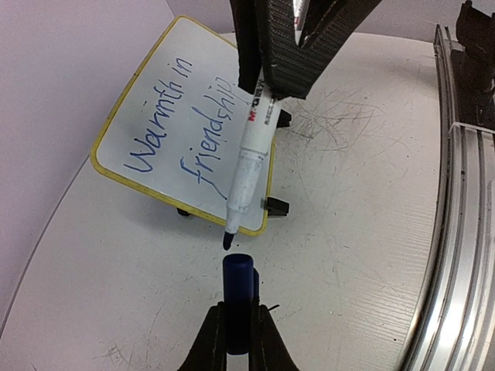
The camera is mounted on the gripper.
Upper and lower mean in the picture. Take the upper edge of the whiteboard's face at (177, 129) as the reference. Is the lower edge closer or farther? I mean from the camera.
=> closer
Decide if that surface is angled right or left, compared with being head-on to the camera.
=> right
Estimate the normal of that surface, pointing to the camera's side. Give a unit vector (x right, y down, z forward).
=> [0.64, -0.30, -0.71]
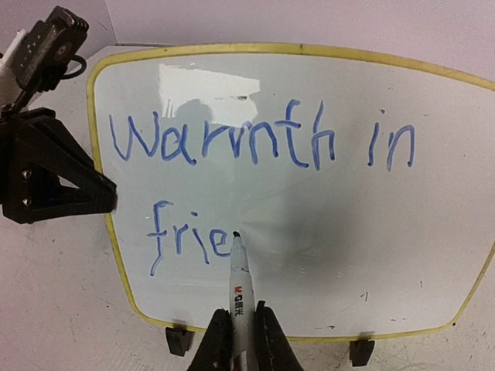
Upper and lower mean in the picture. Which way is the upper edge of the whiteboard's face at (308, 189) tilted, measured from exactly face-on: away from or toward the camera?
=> toward the camera
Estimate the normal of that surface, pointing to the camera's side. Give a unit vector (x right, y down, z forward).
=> [-0.11, 0.35, -0.93]
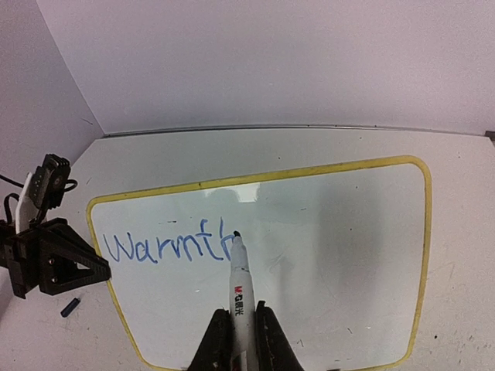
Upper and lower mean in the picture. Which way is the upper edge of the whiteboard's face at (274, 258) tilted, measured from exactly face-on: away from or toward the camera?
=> toward the camera
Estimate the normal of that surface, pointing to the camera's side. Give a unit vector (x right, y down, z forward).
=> [-0.17, 0.17, -0.97]
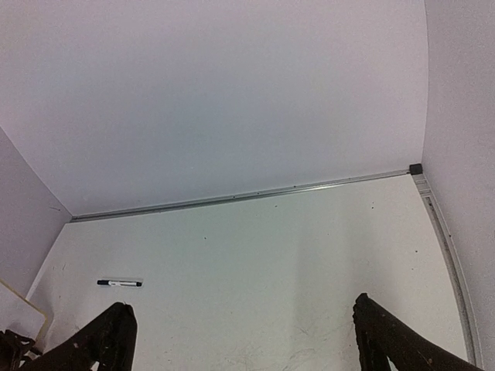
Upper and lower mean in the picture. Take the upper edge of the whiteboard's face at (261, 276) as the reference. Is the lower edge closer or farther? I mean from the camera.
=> closer
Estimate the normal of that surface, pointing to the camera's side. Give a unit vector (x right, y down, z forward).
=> [-0.31, -0.71, -0.63]
